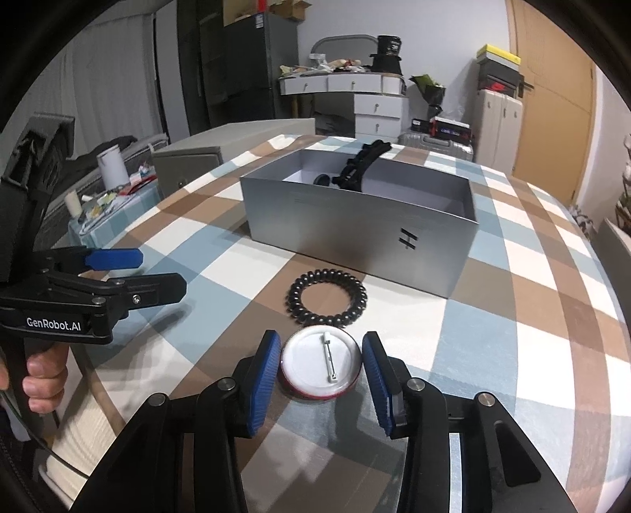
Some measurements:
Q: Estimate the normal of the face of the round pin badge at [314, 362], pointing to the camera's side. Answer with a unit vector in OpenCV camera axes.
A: (-0.04, -0.69, -0.72)
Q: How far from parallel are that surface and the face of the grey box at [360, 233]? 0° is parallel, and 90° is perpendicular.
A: 83 degrees
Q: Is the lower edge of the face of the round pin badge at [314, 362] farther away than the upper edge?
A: no
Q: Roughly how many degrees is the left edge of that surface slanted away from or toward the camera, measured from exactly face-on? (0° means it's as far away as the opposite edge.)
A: 3 degrees away
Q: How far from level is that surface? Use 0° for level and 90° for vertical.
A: 8 degrees
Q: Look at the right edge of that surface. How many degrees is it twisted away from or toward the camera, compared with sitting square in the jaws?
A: 2 degrees toward
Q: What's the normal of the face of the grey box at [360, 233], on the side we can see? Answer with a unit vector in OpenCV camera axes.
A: (-0.47, 0.56, -0.68)
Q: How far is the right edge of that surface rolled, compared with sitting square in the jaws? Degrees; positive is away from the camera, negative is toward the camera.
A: -27
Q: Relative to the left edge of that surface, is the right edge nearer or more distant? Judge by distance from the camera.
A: nearer
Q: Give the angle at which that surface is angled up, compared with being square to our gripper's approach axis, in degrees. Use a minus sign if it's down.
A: -29
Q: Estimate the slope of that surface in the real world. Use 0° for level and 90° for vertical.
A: 89 degrees
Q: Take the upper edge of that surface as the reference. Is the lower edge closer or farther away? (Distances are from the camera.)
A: farther away
